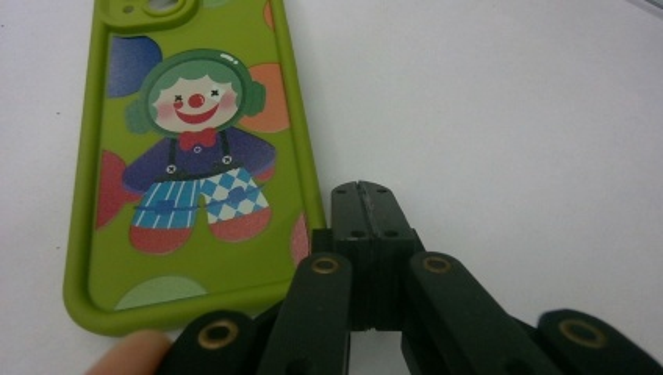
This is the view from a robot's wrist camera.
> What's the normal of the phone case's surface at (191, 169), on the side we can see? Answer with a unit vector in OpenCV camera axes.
(-0.02, -0.36, -0.93)
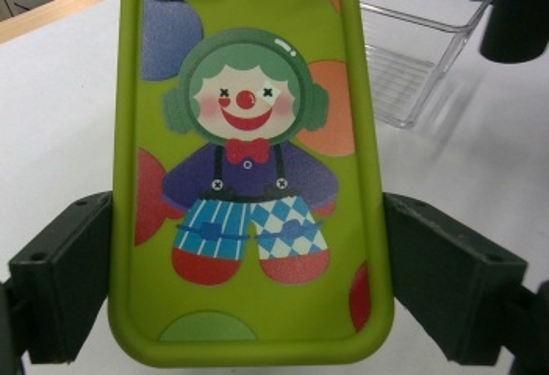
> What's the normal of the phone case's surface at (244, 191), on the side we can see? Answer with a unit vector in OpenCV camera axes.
(0.19, -0.16, -0.97)
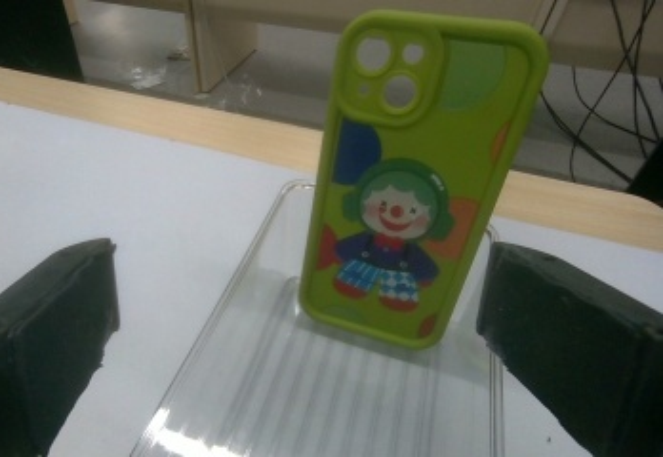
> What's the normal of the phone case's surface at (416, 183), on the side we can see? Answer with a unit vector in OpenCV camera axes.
(-0.19, 0.43, -0.88)
